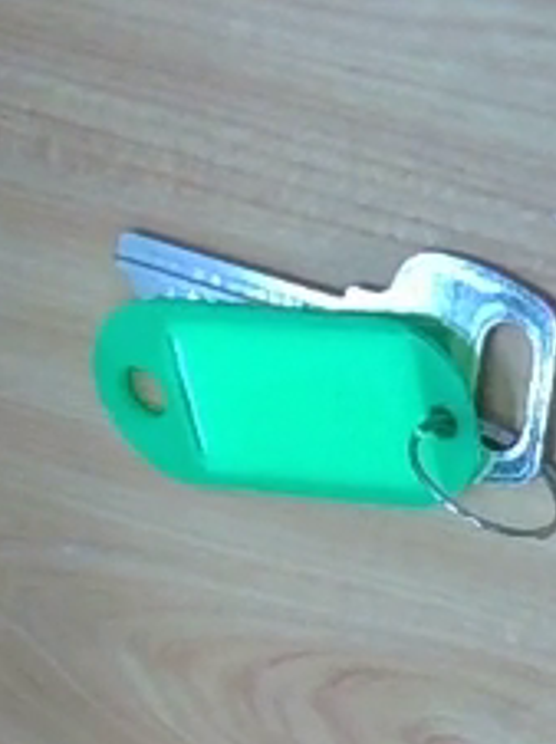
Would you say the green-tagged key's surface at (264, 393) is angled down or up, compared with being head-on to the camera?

down

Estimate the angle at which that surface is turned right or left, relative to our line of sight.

left by 43°

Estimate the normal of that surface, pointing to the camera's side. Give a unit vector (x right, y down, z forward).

[-0.66, 0.18, -0.73]

